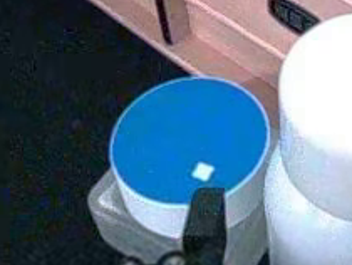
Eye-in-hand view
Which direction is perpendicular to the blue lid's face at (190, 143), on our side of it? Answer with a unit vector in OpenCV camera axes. [-0.14, -0.61, -0.78]
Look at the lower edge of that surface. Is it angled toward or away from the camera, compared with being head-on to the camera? toward the camera
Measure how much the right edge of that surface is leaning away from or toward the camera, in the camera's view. 9° toward the camera
